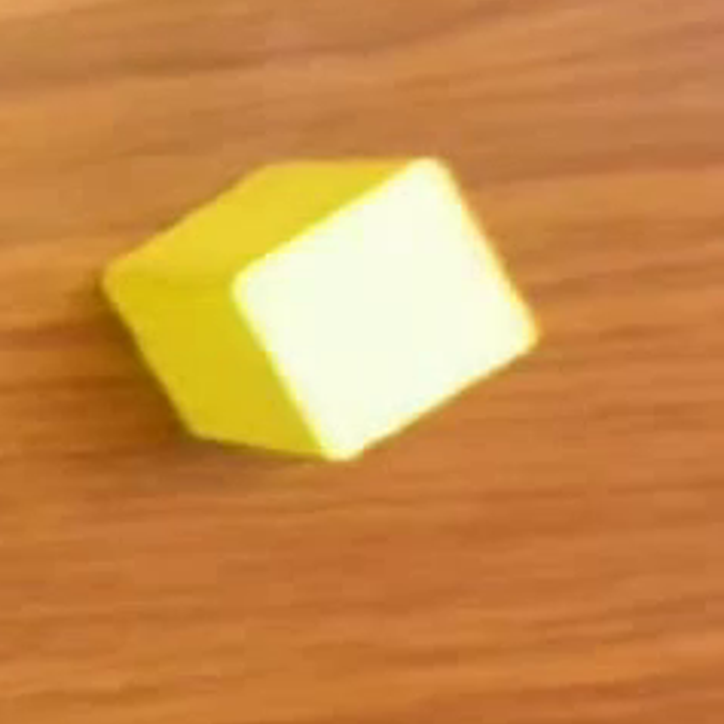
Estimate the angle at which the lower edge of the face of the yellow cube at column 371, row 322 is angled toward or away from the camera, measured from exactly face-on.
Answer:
7 degrees away from the camera
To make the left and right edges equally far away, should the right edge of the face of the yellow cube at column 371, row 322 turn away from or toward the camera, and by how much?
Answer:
turn it 33 degrees toward the camera
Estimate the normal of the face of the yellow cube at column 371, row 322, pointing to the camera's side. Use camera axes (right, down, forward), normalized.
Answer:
[0.54, 0.11, -0.83]
